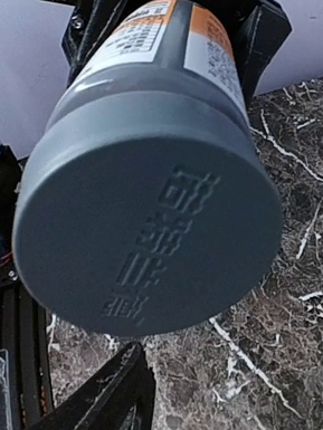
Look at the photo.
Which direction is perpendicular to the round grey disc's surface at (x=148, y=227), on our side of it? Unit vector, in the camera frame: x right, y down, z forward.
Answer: [0.11, 0.61, -0.78]
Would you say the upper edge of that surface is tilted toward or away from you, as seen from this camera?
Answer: Toward
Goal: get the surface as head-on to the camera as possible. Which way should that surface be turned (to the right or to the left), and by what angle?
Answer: Turn it 6 degrees left
